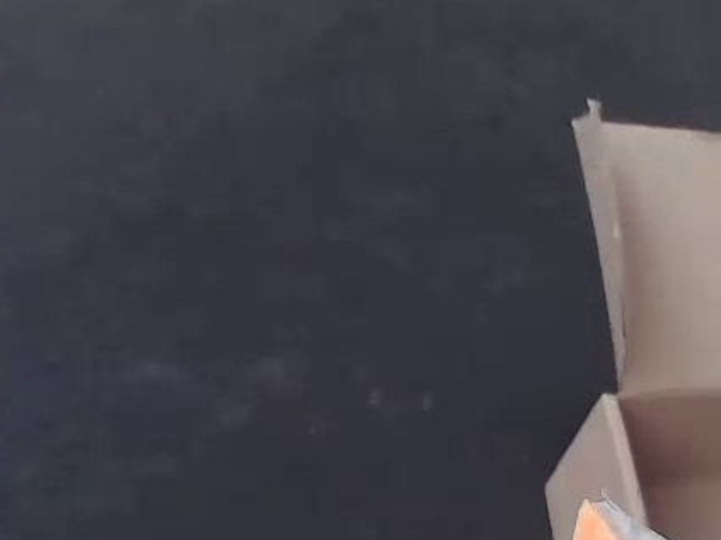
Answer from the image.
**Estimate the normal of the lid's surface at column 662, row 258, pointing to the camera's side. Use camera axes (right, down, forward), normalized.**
[0.15, -0.44, -0.89]

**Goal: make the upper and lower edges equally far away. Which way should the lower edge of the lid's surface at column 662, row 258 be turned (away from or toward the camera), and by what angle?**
turn it away from the camera by 30°

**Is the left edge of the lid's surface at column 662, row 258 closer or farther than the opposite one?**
closer

